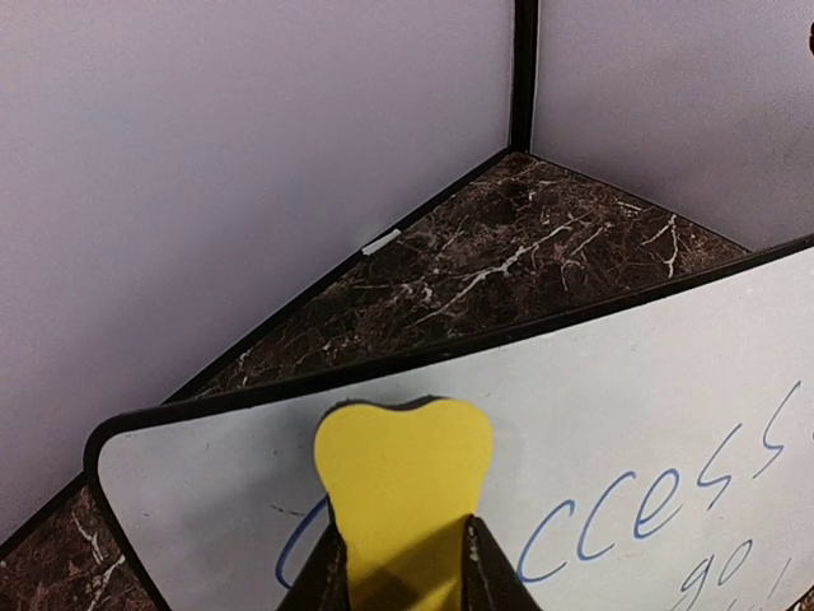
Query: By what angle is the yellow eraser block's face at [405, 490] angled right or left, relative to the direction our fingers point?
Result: right by 11 degrees
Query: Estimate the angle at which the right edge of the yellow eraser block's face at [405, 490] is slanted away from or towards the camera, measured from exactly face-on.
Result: away by 9 degrees
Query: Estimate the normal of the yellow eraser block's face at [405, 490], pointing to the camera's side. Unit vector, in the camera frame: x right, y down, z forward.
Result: x=0.15, y=-0.22, z=-0.96
